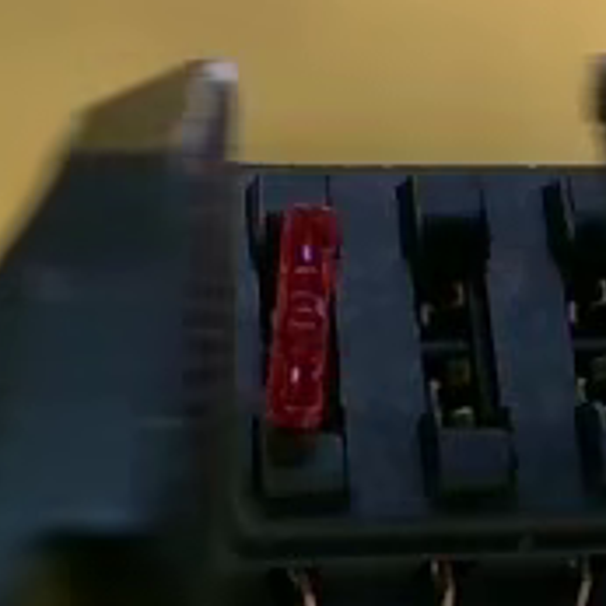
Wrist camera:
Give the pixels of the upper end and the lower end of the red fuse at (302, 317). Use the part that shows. (312, 207) and (292, 431)
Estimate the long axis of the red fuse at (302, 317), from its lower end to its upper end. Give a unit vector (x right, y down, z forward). x=0.09, y=-0.90, z=0.42
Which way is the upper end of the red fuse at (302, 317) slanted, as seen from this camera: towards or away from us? away from us
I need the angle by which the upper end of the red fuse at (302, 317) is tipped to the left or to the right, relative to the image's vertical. 5 degrees to the right
